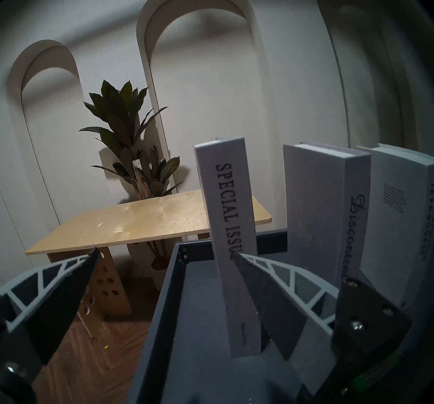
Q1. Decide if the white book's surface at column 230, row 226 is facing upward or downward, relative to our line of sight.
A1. down

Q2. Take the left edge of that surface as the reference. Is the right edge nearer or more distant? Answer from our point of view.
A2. more distant

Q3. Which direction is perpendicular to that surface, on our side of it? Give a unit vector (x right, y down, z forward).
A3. x=0.19, y=0.30, z=-0.93

